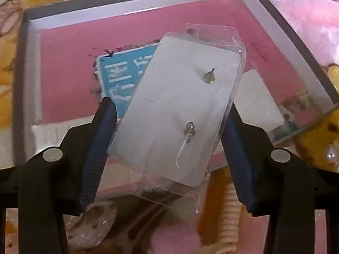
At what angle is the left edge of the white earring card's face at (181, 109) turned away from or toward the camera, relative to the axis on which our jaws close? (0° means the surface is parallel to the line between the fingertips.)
away from the camera by 2°
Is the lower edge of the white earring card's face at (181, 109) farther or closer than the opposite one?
closer
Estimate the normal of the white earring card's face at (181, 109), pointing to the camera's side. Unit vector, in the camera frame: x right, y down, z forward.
x=-0.01, y=-0.29, z=-0.96
